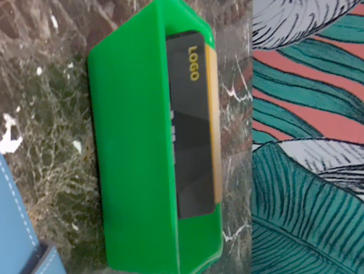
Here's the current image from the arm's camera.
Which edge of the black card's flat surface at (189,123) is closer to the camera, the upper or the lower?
The lower edge.
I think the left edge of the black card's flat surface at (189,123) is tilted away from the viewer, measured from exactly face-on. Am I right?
No.
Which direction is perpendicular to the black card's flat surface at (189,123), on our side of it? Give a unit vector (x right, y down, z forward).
(0.55, -0.17, -0.82)
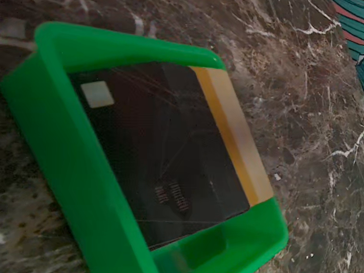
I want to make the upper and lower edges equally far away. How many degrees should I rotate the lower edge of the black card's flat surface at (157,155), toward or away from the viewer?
Turn it away from the viewer by 2°.
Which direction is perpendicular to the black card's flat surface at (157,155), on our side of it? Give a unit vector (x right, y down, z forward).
(-0.08, -0.07, -0.99)
